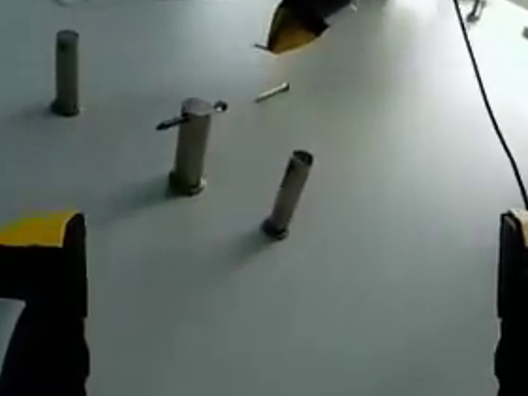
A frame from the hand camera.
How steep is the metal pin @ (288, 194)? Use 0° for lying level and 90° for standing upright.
89°.
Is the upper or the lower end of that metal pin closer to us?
Upper.
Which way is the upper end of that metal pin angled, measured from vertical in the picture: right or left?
Right.
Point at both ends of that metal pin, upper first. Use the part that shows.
(304, 150) and (272, 238)
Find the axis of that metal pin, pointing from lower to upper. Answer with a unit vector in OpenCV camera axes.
[0.21, -0.67, -0.71]
